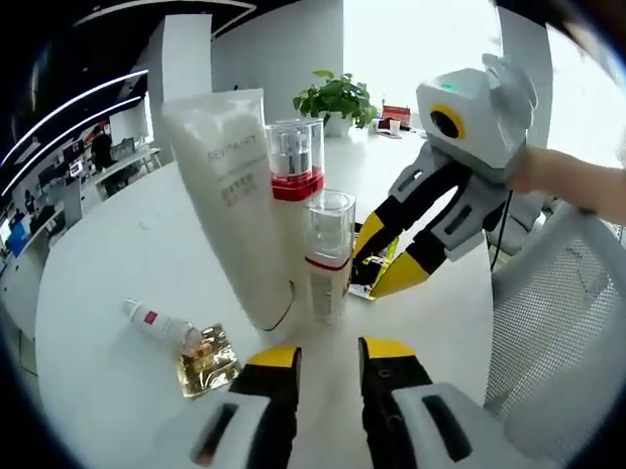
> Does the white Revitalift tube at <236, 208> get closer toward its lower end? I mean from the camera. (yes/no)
No.
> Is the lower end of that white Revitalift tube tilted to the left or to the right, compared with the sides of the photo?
Right.
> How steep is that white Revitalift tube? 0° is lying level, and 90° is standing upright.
86 degrees.
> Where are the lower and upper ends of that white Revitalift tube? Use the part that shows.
<279, 326> and <213, 86>
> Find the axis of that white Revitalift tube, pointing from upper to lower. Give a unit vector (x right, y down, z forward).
(0.10, 0.83, 0.55)
